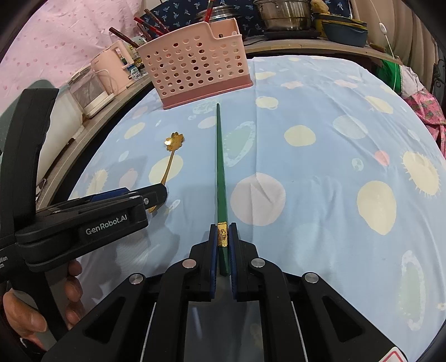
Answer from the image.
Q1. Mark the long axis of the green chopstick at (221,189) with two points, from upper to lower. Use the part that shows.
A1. (217,103) and (225,276)

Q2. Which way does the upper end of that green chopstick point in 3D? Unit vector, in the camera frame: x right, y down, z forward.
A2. (-0.04, -0.75, 0.66)

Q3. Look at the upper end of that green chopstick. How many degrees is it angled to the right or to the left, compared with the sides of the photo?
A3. 2 degrees left

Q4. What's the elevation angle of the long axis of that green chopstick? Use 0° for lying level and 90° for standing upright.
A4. 2 degrees

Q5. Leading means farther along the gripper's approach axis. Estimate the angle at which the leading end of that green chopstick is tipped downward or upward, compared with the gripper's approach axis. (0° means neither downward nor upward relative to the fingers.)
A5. 36 degrees up

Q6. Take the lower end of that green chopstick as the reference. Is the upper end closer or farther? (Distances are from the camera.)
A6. farther

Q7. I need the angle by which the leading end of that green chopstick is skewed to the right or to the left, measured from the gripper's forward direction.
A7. 3 degrees left

